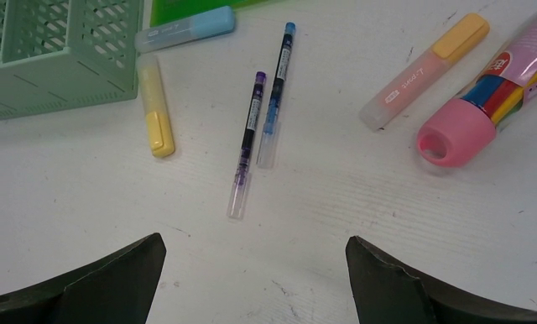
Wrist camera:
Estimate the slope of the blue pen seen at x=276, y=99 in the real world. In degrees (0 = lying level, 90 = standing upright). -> 1°
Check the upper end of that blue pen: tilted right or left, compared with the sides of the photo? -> Right
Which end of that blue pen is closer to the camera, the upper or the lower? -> The lower end
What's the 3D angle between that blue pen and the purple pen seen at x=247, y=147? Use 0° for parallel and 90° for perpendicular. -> 1°
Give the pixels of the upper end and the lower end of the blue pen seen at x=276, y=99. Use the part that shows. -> x=291, y=22 and x=262, y=168
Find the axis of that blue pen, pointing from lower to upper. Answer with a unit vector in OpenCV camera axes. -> (0.19, -0.96, 0.18)
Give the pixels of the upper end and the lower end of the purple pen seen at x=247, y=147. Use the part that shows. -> x=261, y=72 and x=234, y=219
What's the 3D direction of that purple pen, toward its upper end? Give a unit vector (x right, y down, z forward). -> (0.18, -0.97, 0.17)
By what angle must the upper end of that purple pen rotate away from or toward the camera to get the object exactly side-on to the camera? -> Turn it toward the camera by 12°
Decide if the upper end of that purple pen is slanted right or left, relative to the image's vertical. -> Right
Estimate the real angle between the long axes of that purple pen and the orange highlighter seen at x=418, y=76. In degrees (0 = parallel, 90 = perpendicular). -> 40°
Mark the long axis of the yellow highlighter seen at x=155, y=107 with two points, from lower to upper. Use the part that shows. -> x=164, y=157 and x=145, y=54
